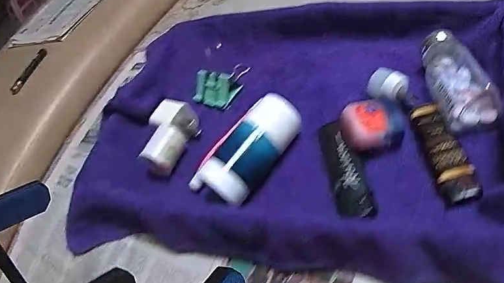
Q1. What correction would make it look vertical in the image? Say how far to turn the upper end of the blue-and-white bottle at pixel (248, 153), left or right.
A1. Turn it left by 38°.

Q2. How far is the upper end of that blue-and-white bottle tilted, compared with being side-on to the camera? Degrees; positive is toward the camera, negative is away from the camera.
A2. -16

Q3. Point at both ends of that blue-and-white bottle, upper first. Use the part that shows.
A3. (289, 102) and (209, 204)

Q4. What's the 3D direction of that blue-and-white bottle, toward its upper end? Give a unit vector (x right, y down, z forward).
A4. [0.61, -0.74, 0.29]

